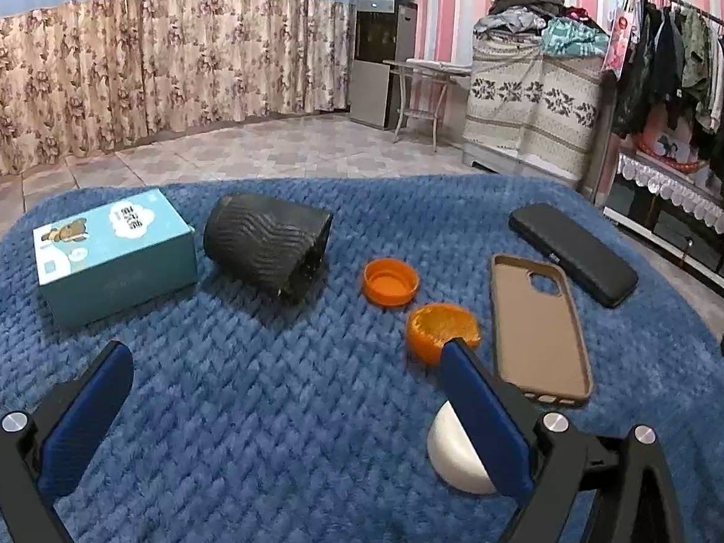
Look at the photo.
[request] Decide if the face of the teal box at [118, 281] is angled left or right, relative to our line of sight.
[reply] Right.
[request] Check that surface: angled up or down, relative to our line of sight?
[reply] Down.
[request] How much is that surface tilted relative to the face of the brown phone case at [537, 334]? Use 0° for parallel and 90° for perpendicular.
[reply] 88 degrees.
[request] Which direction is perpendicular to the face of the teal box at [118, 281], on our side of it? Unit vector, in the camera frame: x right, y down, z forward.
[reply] x=0.70, y=0.50, z=-0.51
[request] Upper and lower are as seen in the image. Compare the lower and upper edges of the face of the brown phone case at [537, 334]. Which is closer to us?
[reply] Lower.
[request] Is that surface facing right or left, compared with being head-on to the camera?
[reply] Right.
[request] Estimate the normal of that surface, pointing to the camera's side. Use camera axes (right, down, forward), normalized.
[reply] x=0.11, y=-0.81, z=-0.58
